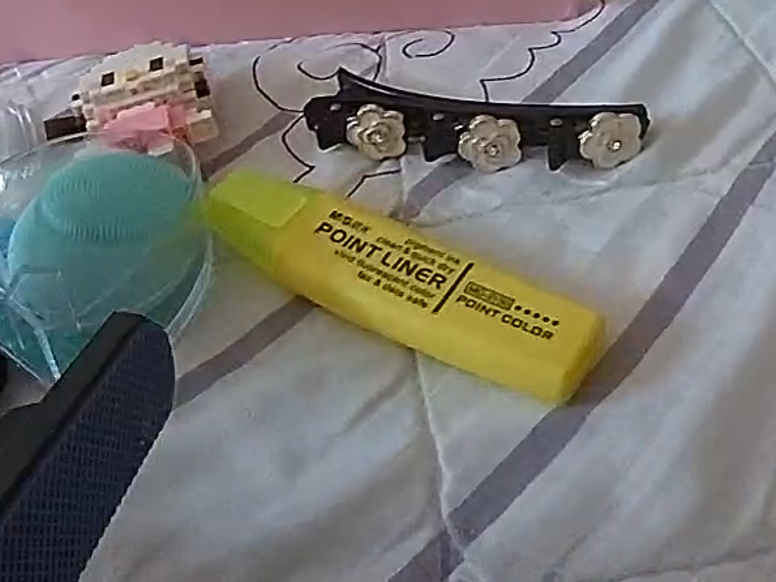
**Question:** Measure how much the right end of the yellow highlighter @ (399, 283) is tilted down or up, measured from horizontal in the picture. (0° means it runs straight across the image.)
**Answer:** Down by 25°

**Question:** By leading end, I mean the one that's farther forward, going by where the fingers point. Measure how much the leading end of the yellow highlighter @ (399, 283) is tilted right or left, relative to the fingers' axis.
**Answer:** Left by 59°

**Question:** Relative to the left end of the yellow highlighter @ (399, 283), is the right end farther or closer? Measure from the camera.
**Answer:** Closer

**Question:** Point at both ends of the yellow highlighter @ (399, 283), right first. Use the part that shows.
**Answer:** (592, 368) and (210, 189)

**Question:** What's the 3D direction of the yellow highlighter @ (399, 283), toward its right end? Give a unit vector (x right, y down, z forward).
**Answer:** [0.79, 0.38, -0.49]

